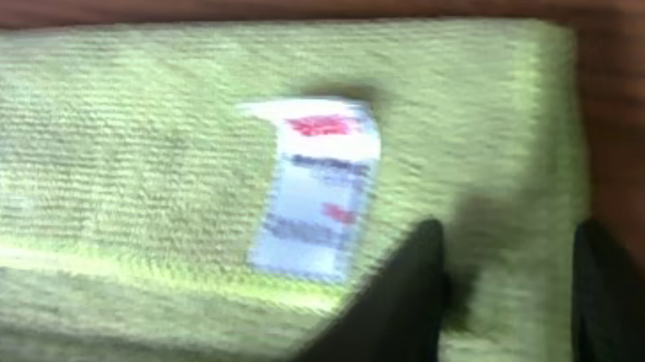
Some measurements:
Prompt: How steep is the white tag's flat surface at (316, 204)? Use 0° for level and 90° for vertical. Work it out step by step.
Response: Normal (right, down, forward): (-0.59, -0.07, -0.81)
Up: (-0.51, -0.12, -0.85)
Result: 6°

